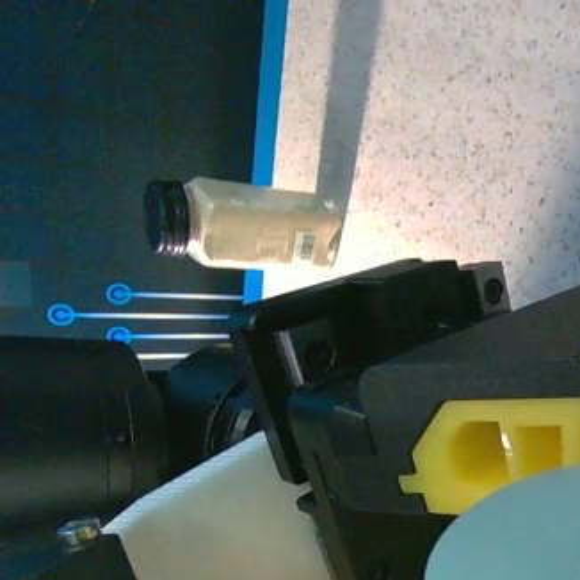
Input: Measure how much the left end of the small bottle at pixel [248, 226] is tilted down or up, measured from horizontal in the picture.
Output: Up by 8°
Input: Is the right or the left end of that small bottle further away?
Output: Right
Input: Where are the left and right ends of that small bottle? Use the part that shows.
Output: [145, 212] and [342, 238]
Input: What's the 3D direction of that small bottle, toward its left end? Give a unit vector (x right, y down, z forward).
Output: [-0.94, -0.04, -0.34]
